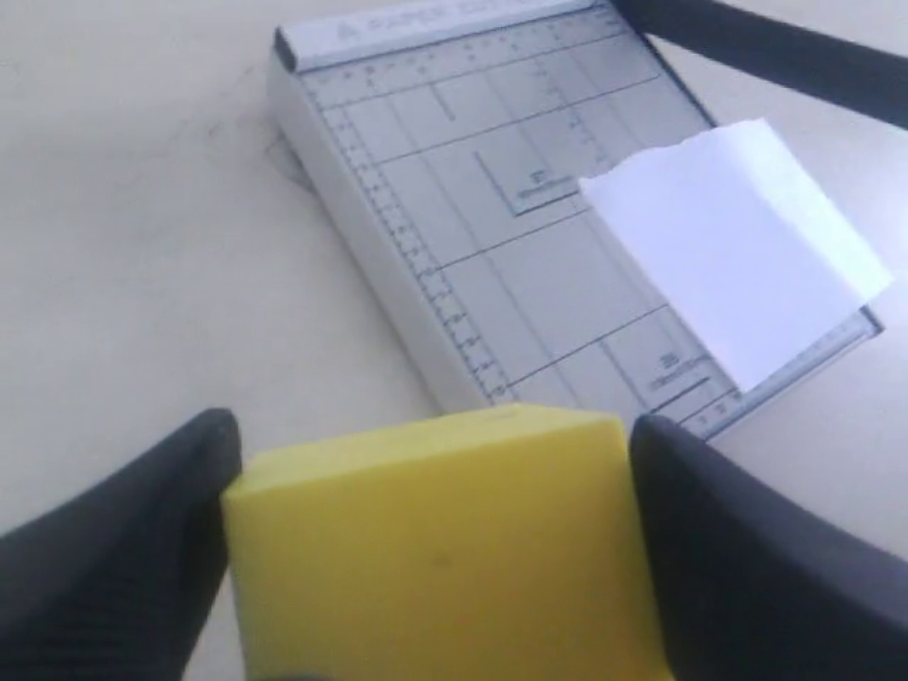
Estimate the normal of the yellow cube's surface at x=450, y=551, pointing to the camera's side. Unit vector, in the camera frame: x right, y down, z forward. [0.24, -0.16, -0.96]
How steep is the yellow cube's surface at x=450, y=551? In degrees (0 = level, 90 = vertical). 16 deg
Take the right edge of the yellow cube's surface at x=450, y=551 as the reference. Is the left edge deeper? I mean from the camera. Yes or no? No
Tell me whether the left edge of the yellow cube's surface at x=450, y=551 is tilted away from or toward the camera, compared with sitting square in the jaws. Toward
